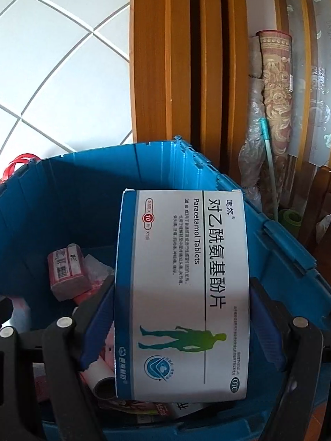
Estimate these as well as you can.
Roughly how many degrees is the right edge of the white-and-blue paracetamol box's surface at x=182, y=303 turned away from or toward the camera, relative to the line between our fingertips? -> 0 deg
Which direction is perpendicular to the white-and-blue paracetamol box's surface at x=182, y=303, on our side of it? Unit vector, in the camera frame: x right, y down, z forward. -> [-0.06, -0.39, -0.92]
